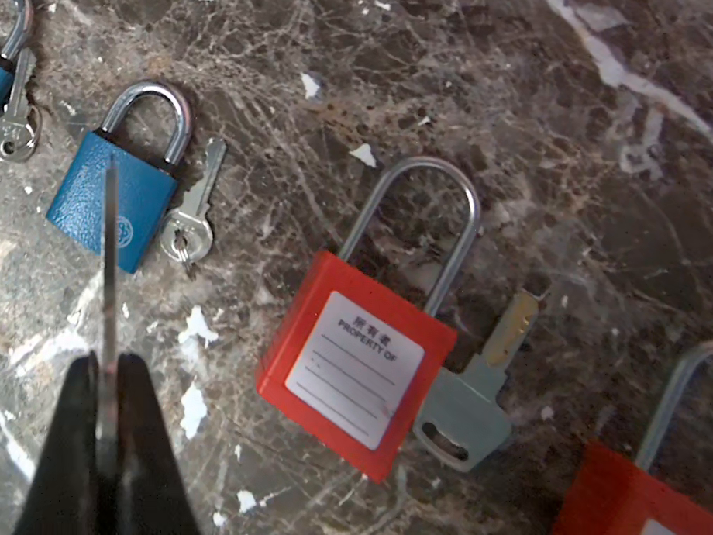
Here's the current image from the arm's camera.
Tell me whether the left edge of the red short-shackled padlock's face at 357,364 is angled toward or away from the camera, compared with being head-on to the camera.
toward the camera

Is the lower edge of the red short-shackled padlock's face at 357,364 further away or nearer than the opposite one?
further away

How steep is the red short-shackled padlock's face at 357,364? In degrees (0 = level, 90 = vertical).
0 deg

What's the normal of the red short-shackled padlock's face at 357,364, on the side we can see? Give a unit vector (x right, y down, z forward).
[0.18, 0.08, -0.98]

